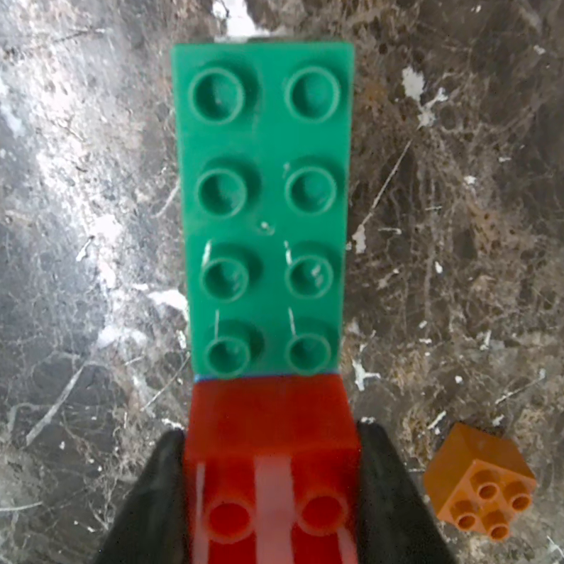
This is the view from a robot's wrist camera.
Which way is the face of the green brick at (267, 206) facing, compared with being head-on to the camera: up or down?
down
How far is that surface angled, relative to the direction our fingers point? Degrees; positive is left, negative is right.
-5
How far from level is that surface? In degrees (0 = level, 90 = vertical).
3 degrees
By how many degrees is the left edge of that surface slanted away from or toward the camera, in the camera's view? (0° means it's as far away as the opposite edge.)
4 degrees toward
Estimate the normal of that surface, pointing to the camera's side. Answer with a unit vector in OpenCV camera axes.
(0.10, 0.44, -0.89)
